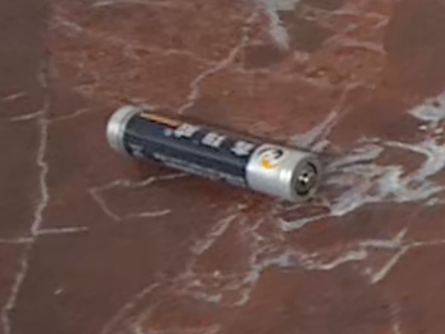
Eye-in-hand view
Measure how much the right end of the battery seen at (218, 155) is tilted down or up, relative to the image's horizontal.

down by 15°

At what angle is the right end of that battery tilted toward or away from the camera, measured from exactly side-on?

toward the camera by 38°

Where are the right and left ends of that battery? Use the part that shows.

(319, 183) and (108, 125)

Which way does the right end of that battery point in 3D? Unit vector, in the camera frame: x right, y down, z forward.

x=0.76, y=0.23, z=-0.60

